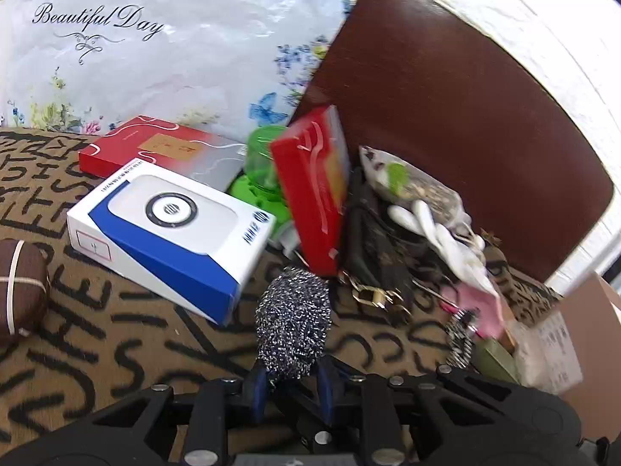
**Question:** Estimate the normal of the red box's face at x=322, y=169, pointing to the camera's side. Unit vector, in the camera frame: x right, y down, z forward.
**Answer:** [0.94, -0.11, -0.33]

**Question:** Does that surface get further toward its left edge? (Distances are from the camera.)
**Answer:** no

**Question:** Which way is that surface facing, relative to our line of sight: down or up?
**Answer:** up

